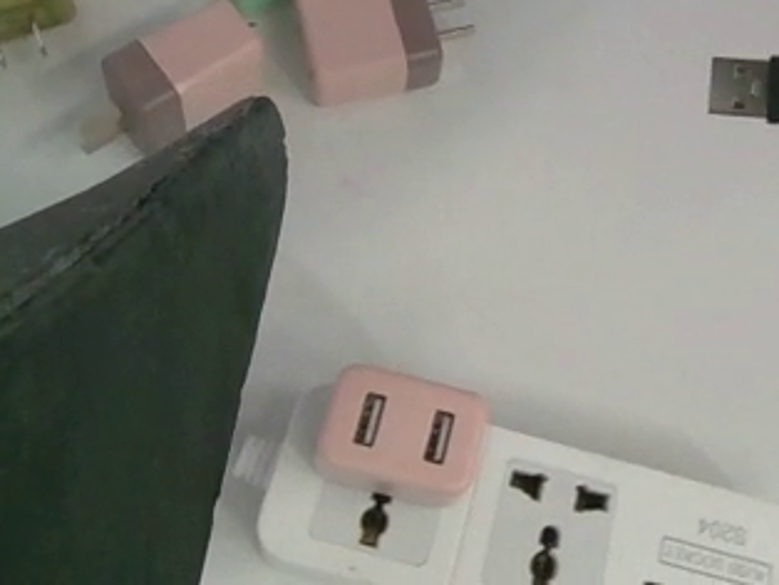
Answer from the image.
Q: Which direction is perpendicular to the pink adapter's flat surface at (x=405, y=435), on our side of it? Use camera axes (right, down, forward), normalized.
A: x=0.05, y=-0.23, z=-0.97
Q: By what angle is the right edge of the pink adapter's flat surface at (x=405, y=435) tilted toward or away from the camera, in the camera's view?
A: 3° away
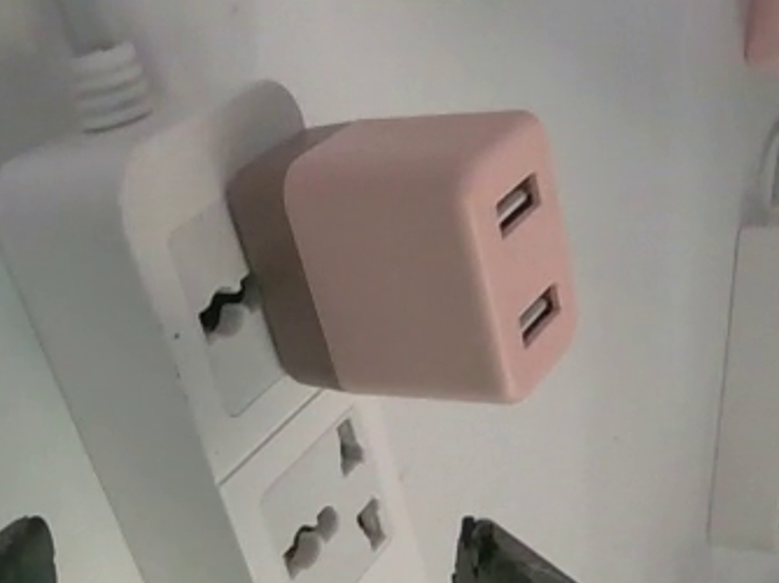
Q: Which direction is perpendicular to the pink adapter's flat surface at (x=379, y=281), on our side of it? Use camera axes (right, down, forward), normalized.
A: x=-0.52, y=0.42, z=-0.74
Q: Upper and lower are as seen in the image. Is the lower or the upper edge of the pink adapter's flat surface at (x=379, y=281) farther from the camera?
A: lower
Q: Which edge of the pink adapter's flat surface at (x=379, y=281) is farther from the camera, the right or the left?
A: left
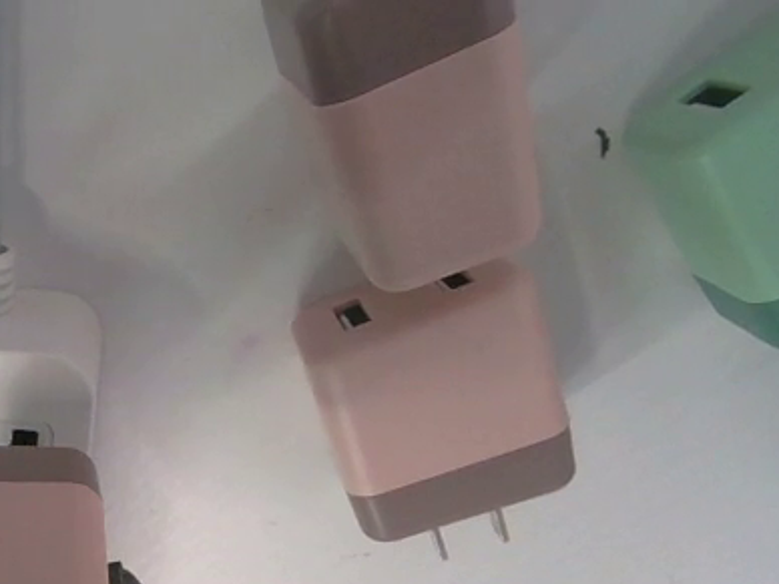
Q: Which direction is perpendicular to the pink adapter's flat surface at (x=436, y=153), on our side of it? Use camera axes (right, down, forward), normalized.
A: x=0.26, y=0.40, z=-0.88
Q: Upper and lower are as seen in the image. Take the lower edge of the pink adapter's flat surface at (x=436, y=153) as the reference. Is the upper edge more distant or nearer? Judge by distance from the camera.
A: nearer
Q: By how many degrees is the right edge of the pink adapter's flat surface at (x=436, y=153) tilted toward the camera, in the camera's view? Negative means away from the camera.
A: -18
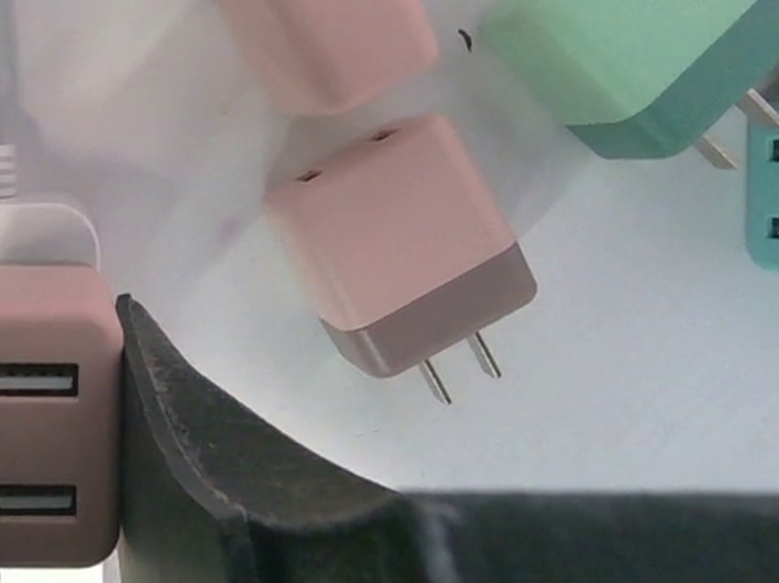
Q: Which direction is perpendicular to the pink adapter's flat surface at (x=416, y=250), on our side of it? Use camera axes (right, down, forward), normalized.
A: x=0.35, y=0.18, z=-0.92
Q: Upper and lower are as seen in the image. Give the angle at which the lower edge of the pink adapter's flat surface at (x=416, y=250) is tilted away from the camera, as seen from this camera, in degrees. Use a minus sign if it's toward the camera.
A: 8
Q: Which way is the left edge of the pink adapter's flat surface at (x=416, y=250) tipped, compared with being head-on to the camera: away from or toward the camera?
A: toward
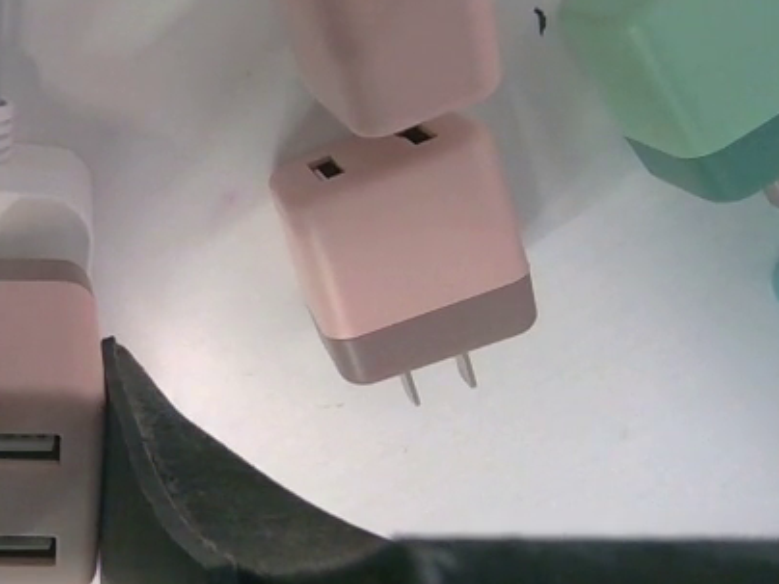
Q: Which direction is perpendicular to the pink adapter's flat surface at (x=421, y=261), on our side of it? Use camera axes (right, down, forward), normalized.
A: x=0.30, y=0.41, z=-0.86
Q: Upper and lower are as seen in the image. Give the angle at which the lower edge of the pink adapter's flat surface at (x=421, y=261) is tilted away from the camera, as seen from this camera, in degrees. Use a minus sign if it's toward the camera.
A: 24
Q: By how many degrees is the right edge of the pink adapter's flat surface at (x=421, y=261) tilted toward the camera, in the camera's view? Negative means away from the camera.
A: -21
